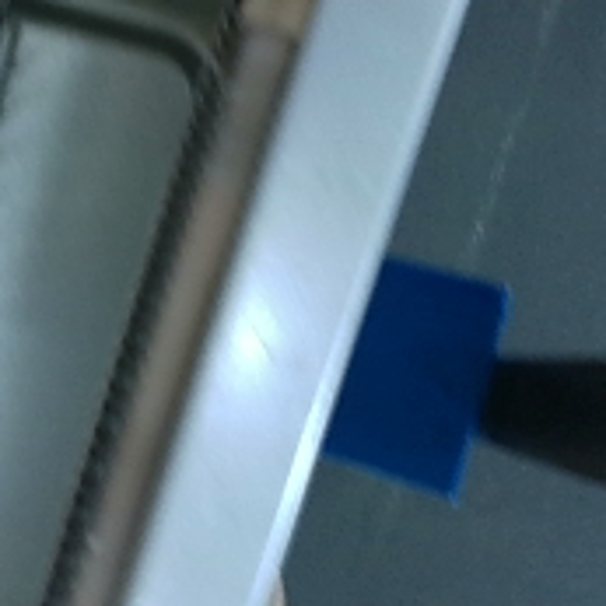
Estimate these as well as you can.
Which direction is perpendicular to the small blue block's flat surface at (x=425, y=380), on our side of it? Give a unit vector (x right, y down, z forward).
[-0.12, -0.18, -0.98]
